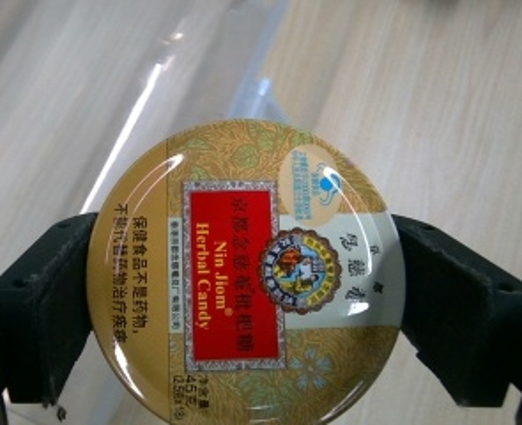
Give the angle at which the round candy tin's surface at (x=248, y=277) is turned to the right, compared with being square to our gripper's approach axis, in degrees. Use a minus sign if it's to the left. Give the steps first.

Normal (right, down, forward): [0.16, -0.14, -0.98]
Fingers: [-0.14, -0.30, 0.94]
Result: 1

